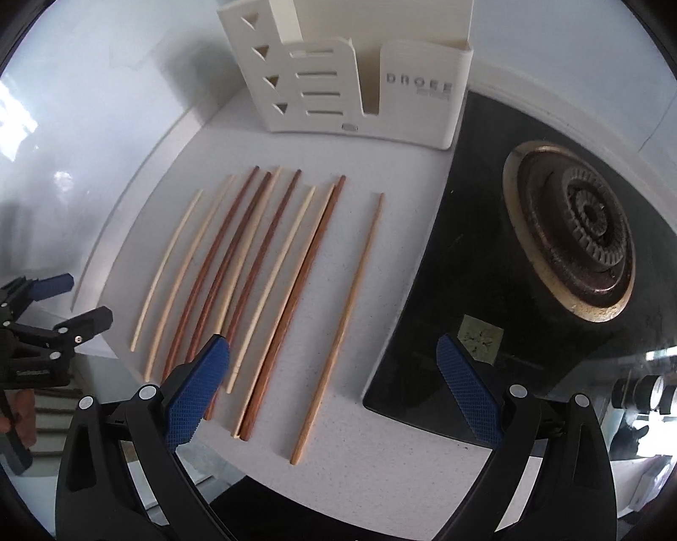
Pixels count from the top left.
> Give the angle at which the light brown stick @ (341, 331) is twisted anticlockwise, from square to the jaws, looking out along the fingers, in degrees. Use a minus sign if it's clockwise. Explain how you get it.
Ends: upper (384, 194); lower (293, 464)
Axis, lower to upper (right, down, forward): x=0.31, y=-0.92, z=0.22
Fingers: x=-0.01, y=-0.26, z=0.96
Result: -20
